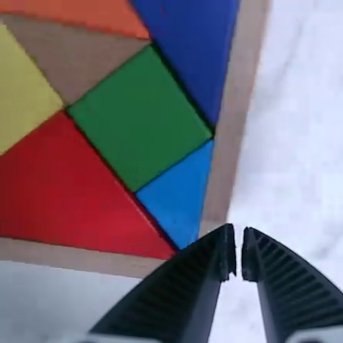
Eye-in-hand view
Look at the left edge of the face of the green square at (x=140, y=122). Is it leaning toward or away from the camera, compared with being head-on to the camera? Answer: away
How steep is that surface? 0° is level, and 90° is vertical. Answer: 2 degrees
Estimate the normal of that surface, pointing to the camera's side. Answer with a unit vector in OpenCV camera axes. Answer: (-0.22, 0.29, -0.93)
